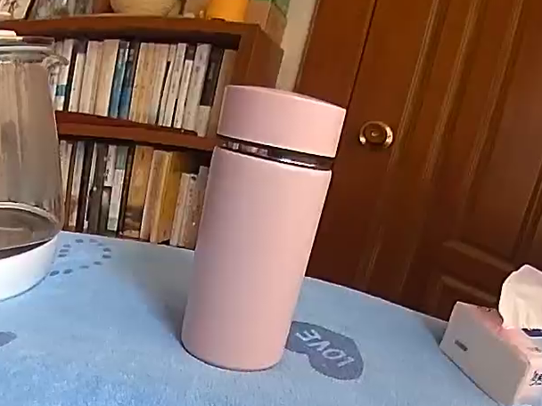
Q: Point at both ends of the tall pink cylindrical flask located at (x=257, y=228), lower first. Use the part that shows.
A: (x=230, y=368) and (x=285, y=91)
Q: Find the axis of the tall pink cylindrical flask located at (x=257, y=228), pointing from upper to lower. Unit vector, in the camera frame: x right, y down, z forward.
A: (-0.20, 0.96, 0.18)
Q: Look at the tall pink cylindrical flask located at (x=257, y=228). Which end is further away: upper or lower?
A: Lower
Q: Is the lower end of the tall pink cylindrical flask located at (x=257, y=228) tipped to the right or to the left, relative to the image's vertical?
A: Left
